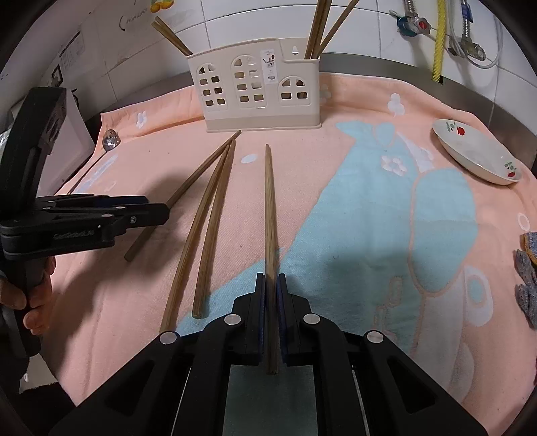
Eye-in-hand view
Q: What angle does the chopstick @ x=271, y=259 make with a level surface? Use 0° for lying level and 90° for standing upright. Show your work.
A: Ends: lower x=273, y=373; upper x=268, y=144
Axis, upper to lower (right, down, forward): (0.01, 0.72, -0.69)
Up: (-0.12, -0.68, -0.72)
Result: 1 deg
